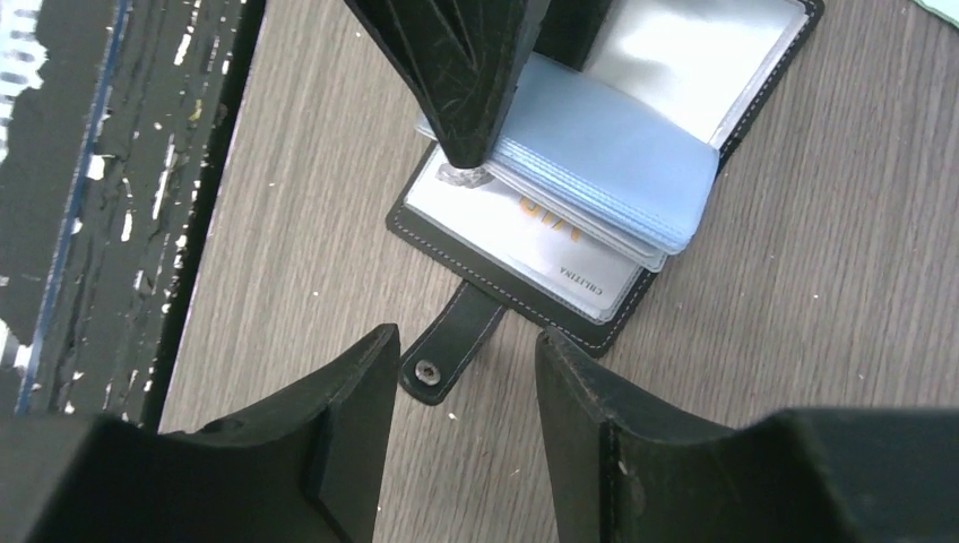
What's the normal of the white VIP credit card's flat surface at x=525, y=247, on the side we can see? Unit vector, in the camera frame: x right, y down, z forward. [-0.18, -0.07, -0.98]
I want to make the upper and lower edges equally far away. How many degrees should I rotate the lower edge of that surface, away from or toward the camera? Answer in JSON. {"turn": "away", "degrees": 7}
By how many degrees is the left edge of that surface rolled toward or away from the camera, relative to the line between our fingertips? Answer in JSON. {"direction": "away", "degrees": 11}
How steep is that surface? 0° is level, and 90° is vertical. 3 degrees
